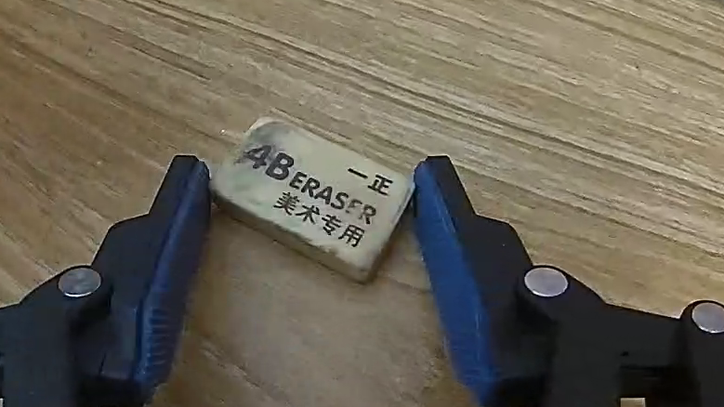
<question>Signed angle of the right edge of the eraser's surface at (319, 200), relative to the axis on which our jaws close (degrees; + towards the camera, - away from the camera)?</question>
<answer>4</answer>
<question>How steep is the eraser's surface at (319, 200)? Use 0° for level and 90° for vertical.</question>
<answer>9 degrees</answer>
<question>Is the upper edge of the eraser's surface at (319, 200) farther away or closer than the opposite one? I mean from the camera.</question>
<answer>Farther away</answer>
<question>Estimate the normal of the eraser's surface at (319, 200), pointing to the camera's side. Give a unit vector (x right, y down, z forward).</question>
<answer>[0.02, -0.30, -0.95]</answer>
